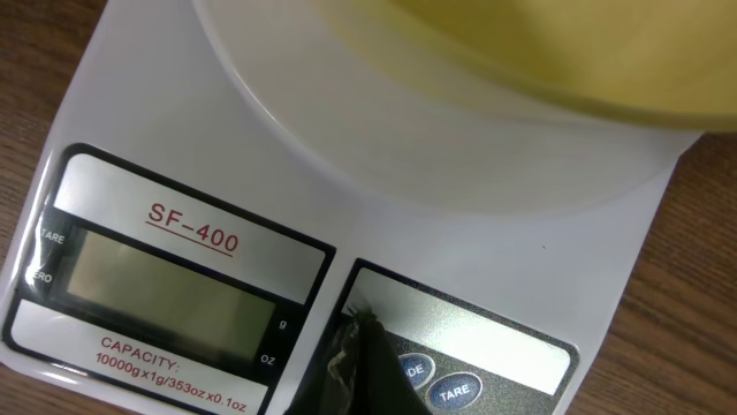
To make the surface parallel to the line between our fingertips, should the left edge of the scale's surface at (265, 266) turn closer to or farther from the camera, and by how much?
Turn it farther from the camera by 3°.
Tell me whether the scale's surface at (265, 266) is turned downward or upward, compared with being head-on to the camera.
Downward.
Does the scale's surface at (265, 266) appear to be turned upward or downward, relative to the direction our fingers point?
Upward.
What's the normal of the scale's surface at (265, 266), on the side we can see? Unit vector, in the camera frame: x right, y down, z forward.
[0.06, 0.12, -0.99]
